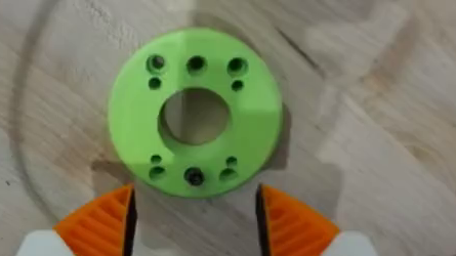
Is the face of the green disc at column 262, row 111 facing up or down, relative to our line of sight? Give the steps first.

Normal (right, down, forward): x=0.09, y=0.33, z=-0.94
Result: down

